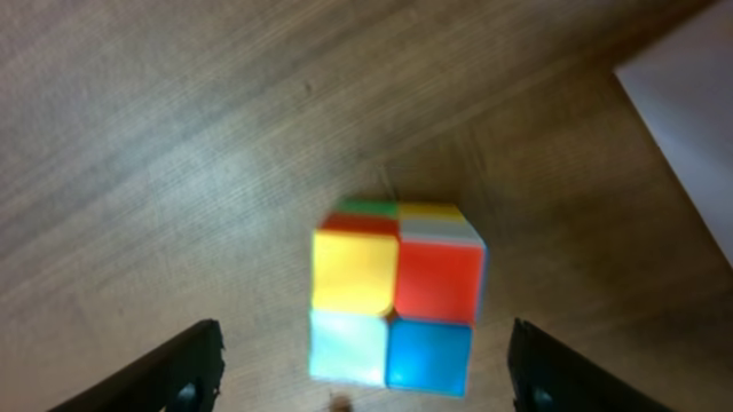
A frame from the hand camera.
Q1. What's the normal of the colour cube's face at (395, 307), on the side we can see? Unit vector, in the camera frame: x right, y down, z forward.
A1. [-0.09, 0.20, -0.97]

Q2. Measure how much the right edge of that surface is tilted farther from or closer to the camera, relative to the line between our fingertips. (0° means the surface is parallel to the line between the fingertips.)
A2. 5 degrees closer.

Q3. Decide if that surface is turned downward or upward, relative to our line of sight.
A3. Down.

